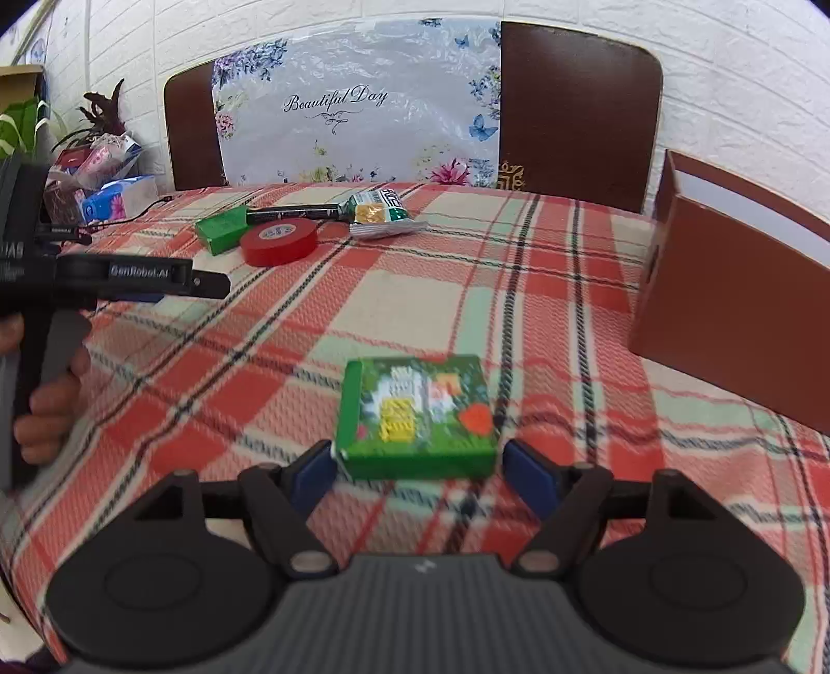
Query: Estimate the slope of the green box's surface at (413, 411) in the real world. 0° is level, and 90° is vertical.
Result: 3°
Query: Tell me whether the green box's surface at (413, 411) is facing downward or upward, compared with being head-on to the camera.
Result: up
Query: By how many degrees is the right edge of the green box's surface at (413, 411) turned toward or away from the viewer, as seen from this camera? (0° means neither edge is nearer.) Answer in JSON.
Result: {"direction": "toward", "degrees": 4}
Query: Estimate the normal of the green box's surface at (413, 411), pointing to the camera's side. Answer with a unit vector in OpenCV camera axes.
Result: (-0.05, -0.76, -0.64)
